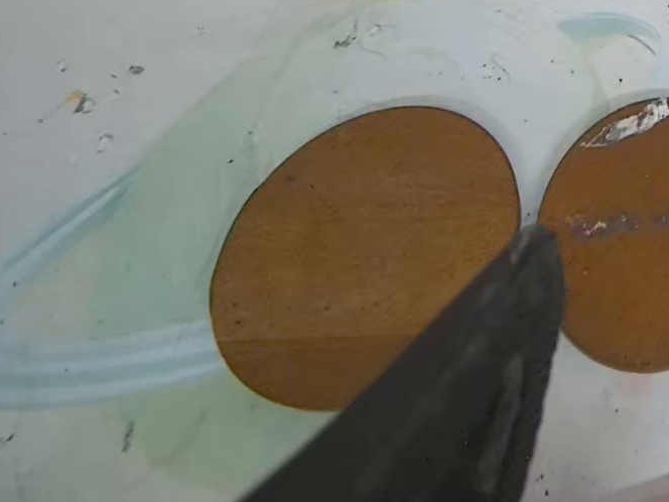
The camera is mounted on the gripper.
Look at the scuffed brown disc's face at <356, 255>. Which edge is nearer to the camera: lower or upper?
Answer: The lower edge.
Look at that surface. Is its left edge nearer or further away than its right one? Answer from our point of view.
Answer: Further away.
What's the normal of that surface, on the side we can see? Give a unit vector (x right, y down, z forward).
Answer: x=-0.36, y=-0.27, z=-0.89
